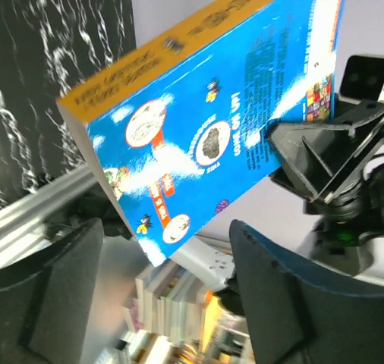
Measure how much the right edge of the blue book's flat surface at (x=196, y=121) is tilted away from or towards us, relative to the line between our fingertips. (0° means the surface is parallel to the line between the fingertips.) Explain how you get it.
Normal (right, down, forward): x=0.61, y=0.51, z=-0.61
Line between the fingertips: x=1.00, y=0.01, z=0.07
Result: 35° away from us
